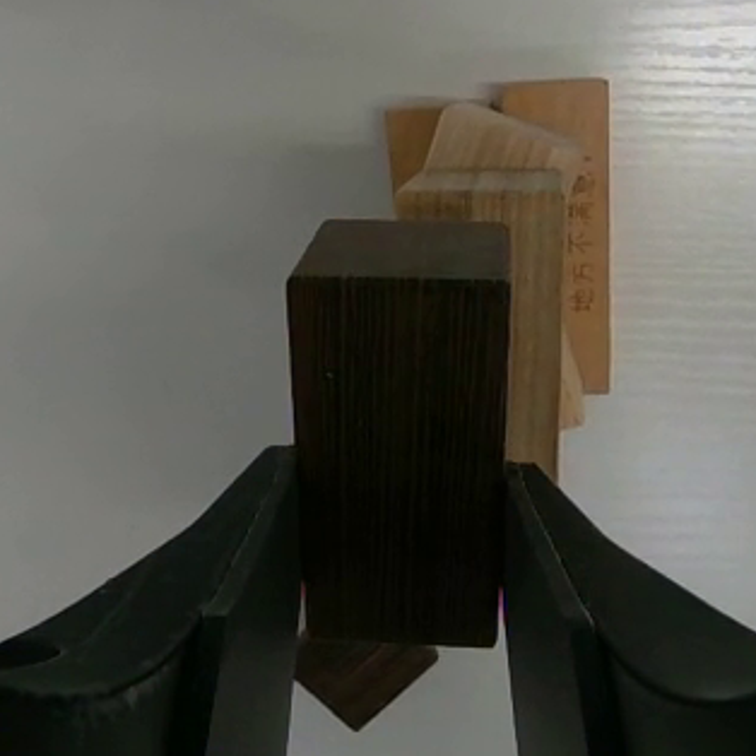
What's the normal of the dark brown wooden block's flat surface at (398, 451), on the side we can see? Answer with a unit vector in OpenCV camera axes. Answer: x=-0.11, y=0.37, z=-0.92
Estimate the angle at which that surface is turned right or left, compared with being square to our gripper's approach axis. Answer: left by 6 degrees
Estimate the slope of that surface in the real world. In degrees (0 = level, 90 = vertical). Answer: 5 degrees
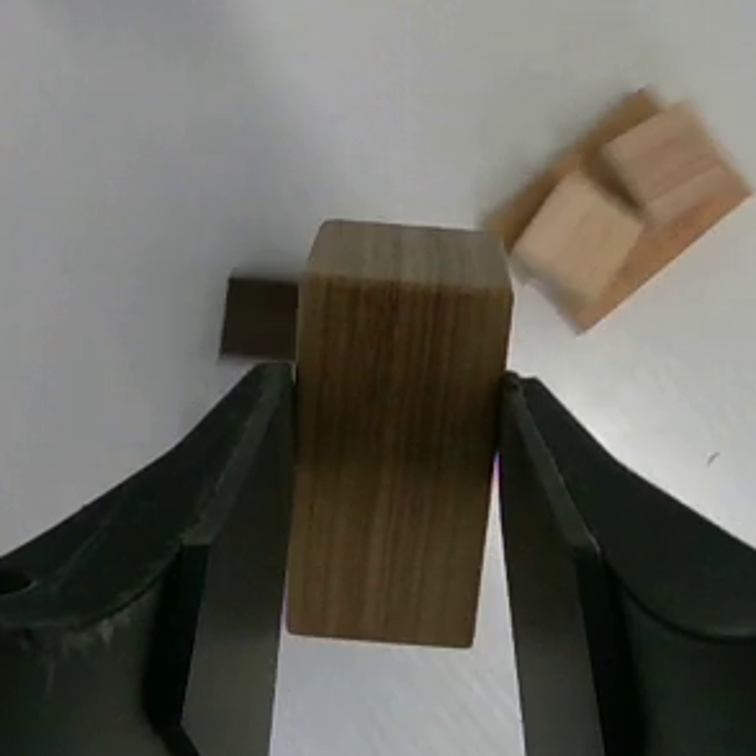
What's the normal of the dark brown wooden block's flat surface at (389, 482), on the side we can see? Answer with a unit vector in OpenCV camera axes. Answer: x=0.02, y=0.42, z=-0.91
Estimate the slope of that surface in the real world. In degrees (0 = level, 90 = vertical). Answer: 25 degrees
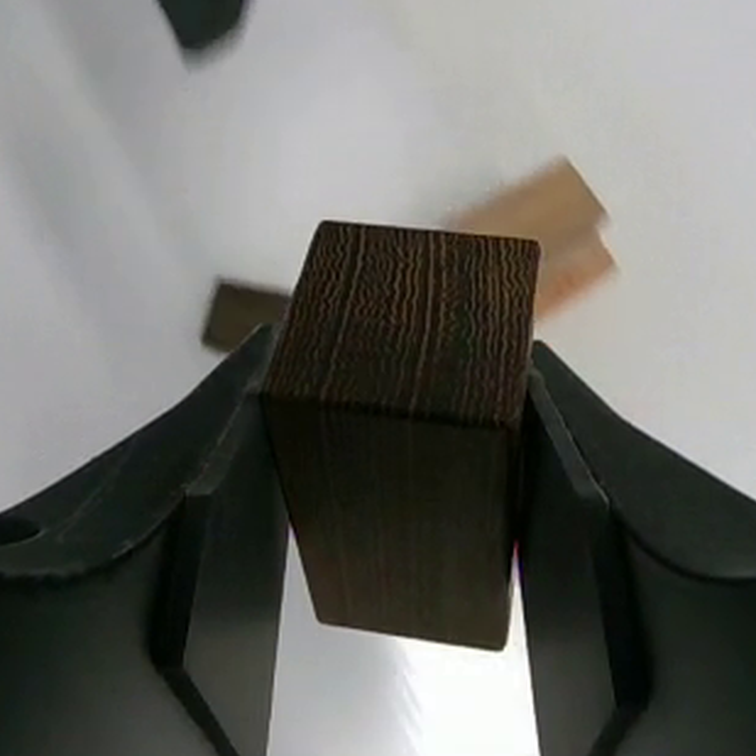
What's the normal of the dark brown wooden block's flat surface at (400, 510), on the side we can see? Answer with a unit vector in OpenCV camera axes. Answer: x=-0.21, y=0.77, z=-0.60
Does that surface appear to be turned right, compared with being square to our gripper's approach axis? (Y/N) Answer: N
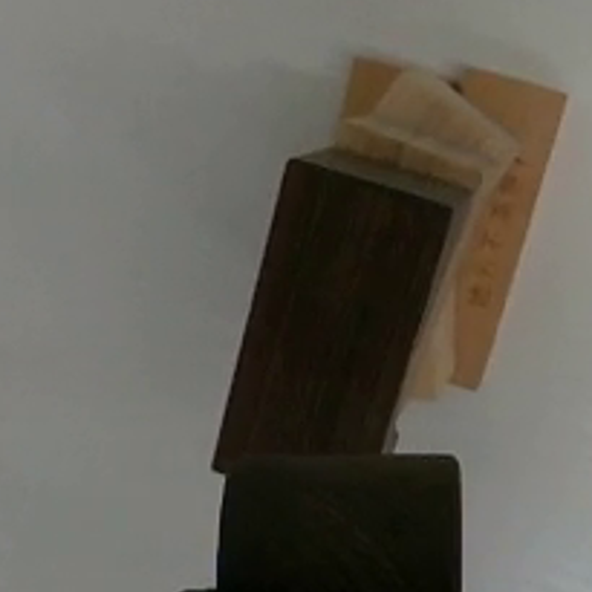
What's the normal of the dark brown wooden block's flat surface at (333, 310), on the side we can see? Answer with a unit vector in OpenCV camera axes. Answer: x=-0.24, y=0.18, z=-0.95
